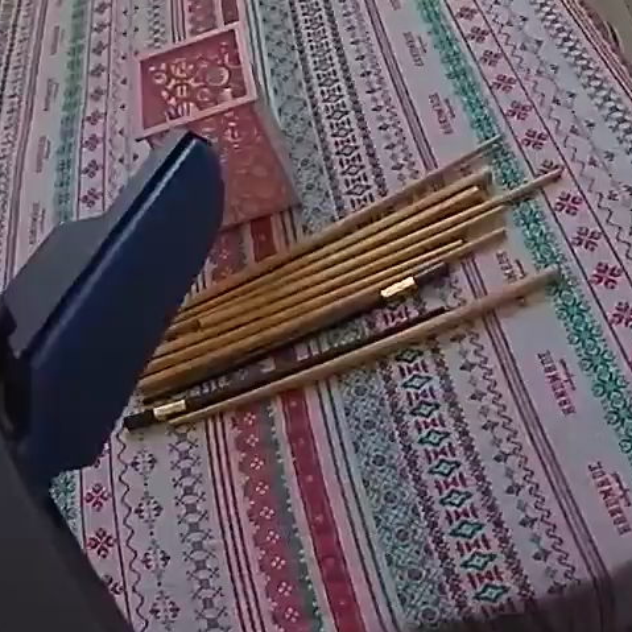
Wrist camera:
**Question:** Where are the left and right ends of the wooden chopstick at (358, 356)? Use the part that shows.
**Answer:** (156, 424) and (556, 271)

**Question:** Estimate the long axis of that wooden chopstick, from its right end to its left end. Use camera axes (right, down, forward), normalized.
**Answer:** (-0.92, 0.38, 0.12)

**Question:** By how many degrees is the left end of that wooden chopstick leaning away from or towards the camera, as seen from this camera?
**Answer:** away by 6 degrees

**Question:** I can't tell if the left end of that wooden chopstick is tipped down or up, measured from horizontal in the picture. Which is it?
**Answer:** down

